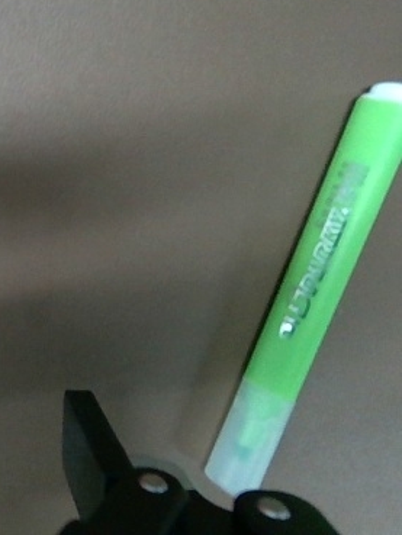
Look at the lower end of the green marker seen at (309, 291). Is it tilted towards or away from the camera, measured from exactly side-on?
Away.
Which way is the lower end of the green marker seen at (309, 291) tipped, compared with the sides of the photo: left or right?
Left.
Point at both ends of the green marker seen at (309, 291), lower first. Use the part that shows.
(227, 491) and (395, 82)
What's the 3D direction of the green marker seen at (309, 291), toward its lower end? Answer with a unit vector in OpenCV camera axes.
x=-0.32, y=0.92, z=0.21
